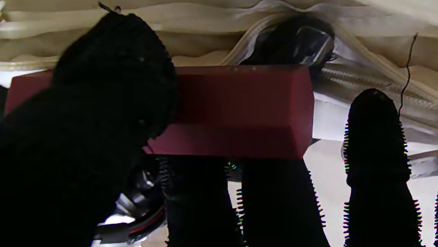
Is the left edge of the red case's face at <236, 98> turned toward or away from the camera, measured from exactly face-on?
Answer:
Away from the camera
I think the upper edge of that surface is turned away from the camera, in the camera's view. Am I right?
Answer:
Yes
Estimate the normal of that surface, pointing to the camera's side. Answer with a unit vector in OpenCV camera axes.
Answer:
[-0.36, -0.12, -0.92]
